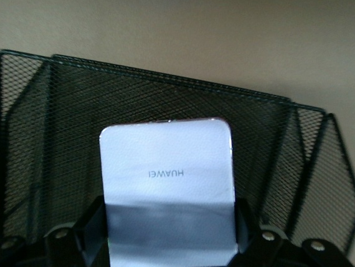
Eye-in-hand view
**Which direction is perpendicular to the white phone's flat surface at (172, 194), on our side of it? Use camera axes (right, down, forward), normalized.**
x=-0.09, y=0.07, z=-0.99

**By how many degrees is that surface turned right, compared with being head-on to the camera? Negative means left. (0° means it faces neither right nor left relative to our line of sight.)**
-7

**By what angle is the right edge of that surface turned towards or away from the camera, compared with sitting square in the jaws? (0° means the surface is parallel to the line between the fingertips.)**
Towards the camera by 3°.

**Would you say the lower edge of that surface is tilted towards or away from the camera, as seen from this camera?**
Away from the camera.

